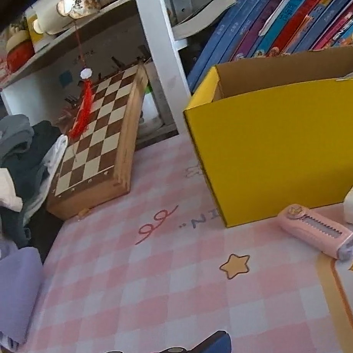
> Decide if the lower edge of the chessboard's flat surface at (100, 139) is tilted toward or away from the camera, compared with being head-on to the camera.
Toward.
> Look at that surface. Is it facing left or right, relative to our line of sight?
Left.
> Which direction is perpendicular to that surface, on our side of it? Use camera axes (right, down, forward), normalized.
x=-0.41, y=-0.52, z=-0.75
